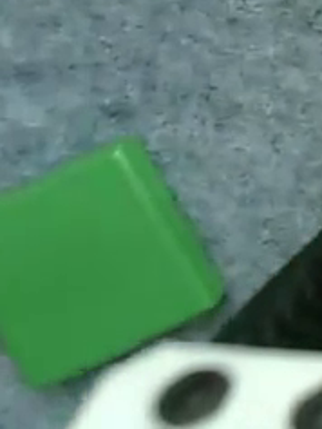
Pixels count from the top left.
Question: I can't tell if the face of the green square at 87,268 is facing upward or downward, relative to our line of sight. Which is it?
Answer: down

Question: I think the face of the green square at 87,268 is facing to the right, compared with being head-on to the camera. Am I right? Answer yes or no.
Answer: no

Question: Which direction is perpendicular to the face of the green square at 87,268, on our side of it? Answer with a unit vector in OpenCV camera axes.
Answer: [-0.28, 0.37, -0.88]

